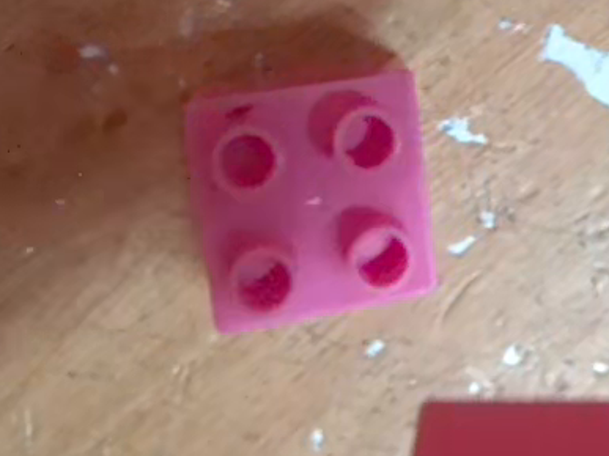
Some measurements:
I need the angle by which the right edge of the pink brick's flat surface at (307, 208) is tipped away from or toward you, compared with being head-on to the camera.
1 deg toward
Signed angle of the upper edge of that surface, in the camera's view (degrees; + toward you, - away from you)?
14
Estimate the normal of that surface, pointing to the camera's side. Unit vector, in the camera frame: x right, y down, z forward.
[-0.02, 0.25, -0.97]
